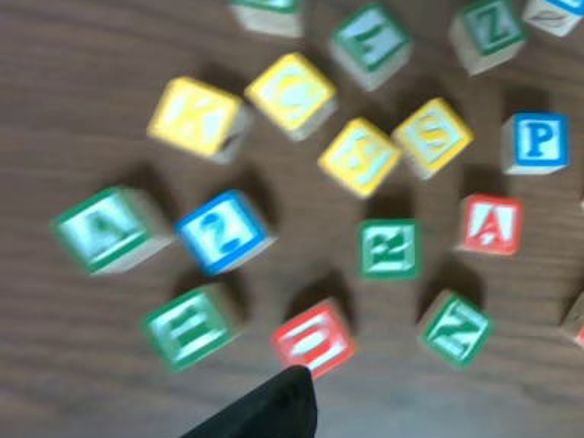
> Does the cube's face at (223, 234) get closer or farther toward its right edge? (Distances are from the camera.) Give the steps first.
Normal (right, down, forward): (-0.17, -0.05, -0.98)
Result: closer
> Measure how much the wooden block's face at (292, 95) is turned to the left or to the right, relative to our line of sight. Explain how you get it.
Normal (right, down, forward): (-0.17, -0.02, -0.99)
Result: left by 10 deg
